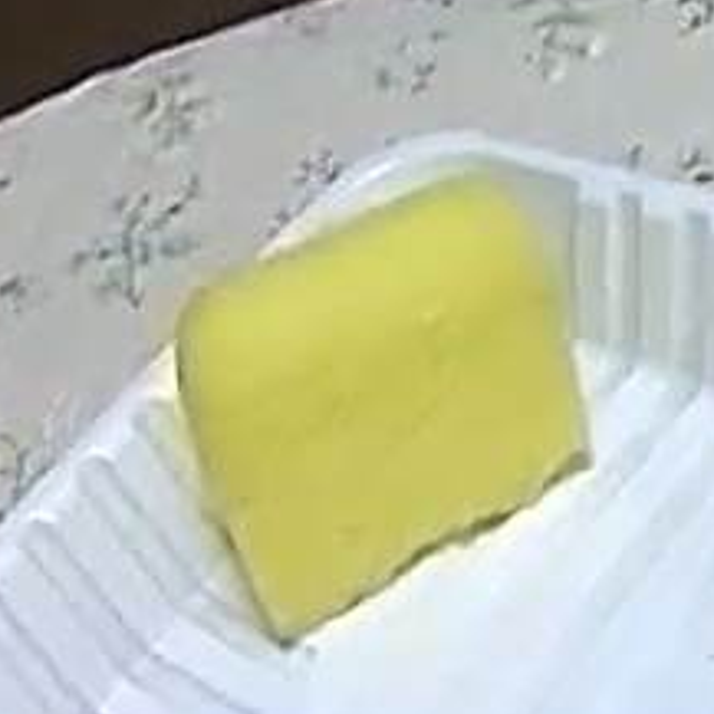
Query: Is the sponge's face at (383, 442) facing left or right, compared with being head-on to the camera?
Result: right
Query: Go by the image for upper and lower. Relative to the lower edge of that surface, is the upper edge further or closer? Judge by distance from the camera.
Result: closer
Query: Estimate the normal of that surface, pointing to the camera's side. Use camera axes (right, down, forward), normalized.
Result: x=0.26, y=0.48, z=-0.84
